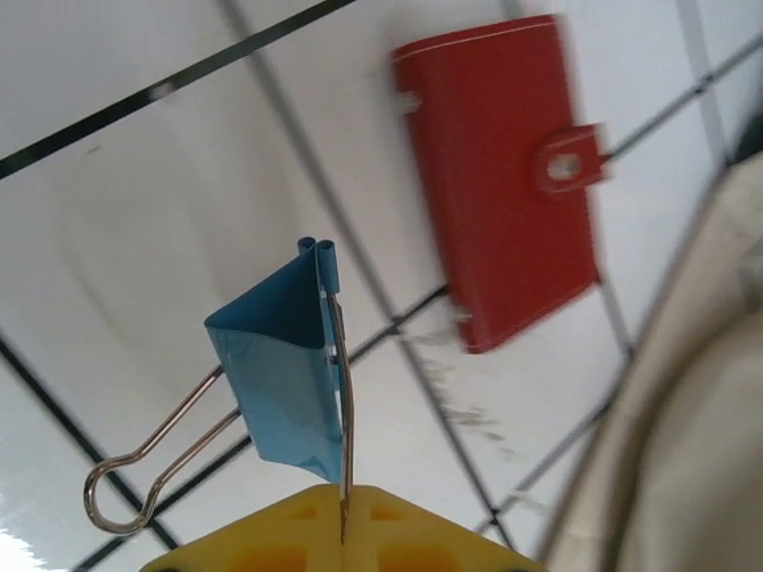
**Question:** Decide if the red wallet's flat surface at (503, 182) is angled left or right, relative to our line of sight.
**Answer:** Right.

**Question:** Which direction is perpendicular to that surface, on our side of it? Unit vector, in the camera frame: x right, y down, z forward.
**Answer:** (0.52, 0.09, -0.85)

